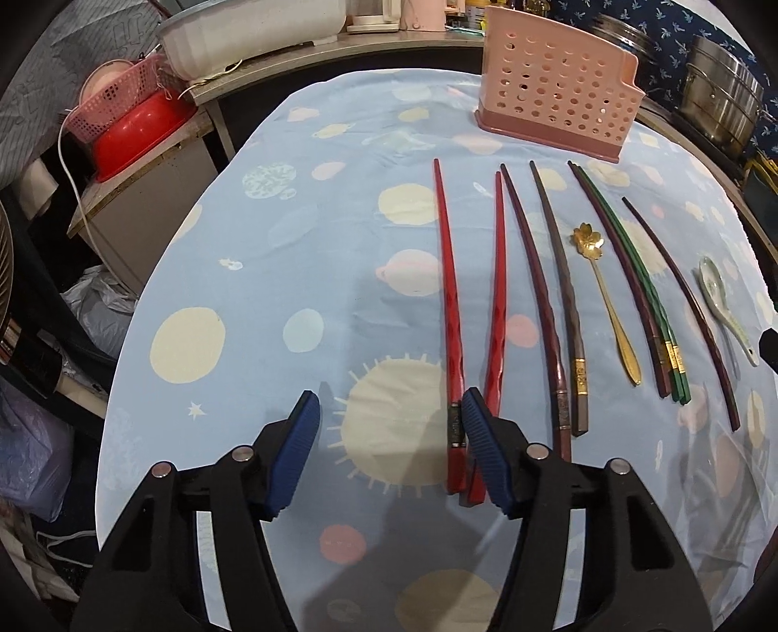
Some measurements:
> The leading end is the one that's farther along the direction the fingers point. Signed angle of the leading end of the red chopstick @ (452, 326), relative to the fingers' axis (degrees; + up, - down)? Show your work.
Ends: upper (436, 158); lower (455, 493)
Axis, lower to upper (right, down, forward): x=0.05, y=-0.86, z=0.50
Fingers: x=-0.01, y=-0.27, z=0.96
Result: 45
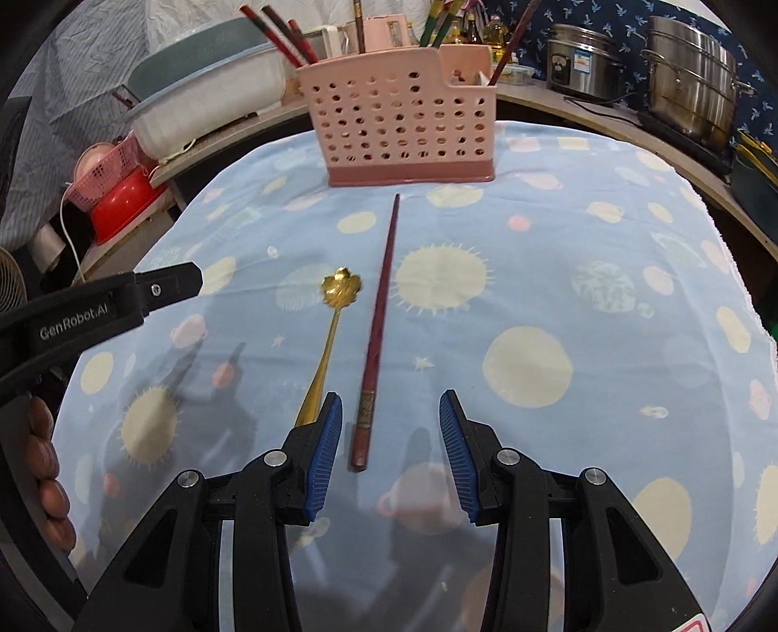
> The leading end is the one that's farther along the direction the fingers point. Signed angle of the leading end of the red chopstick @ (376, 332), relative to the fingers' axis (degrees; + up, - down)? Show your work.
Ends: upper (397, 194); lower (357, 471)
Axis, lower to upper (right, down, forward): x=0.09, y=-0.77, z=0.63
Fingers: x=0.01, y=-0.22, z=0.98
Result: 38
